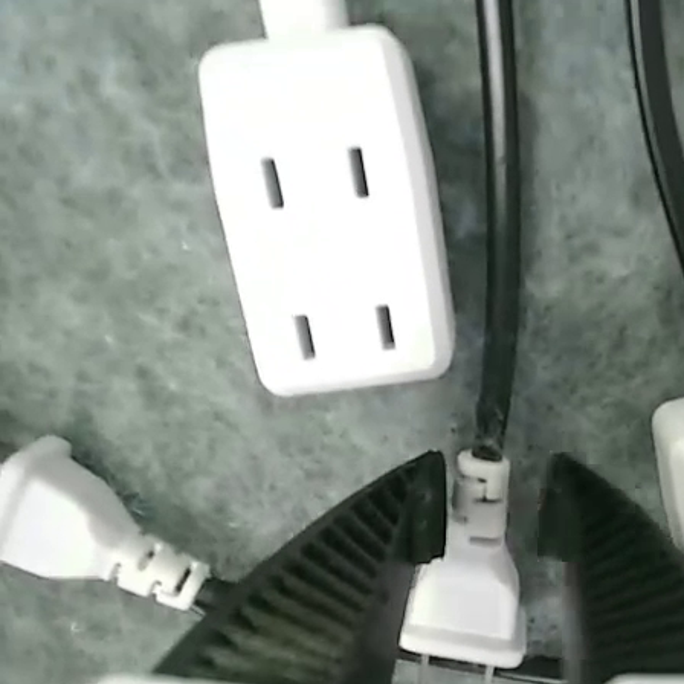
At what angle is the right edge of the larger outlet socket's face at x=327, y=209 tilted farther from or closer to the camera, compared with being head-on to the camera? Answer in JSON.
{"direction": "closer", "degrees": 15}
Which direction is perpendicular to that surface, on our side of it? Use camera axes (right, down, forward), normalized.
(-0.24, 0.24, -0.94)
